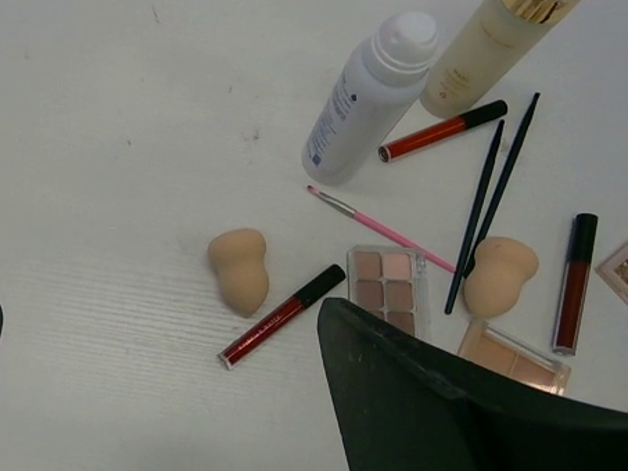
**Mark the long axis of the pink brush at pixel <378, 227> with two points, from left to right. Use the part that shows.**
<306, 188> and <454, 270>

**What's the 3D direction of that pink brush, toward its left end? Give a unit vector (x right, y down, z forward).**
x=-0.86, y=-0.50, z=-0.07

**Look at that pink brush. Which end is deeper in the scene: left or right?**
the right end

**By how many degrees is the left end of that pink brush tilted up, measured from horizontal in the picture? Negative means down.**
29

